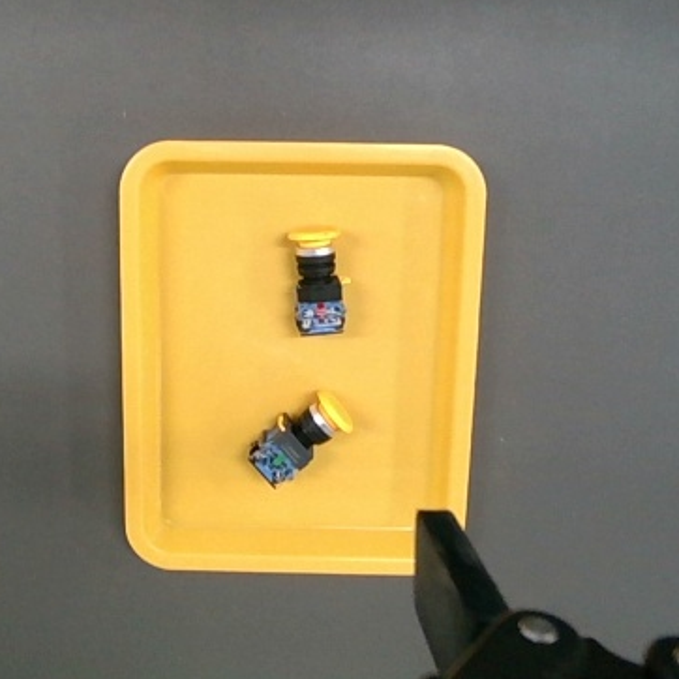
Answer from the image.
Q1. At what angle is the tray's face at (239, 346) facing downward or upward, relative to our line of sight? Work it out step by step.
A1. Normal (right, down, forward): x=0.11, y=0.23, z=-0.97
Result: 14 degrees downward

